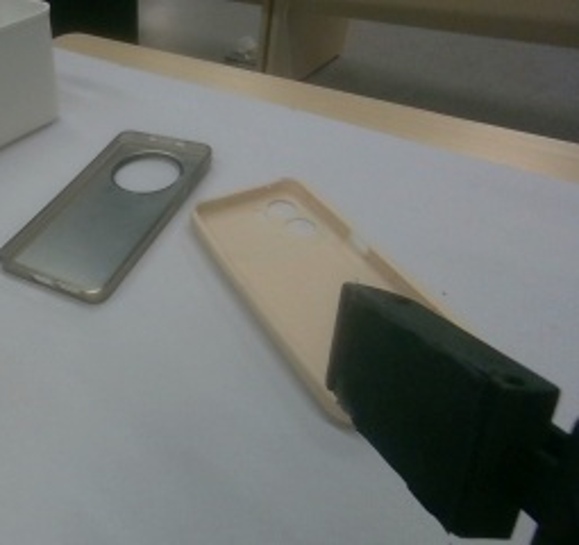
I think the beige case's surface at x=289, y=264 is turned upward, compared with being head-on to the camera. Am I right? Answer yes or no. Yes
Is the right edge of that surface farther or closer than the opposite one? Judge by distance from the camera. Farther
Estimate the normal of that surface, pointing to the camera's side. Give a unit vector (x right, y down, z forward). x=0.14, y=-0.72, z=-0.68
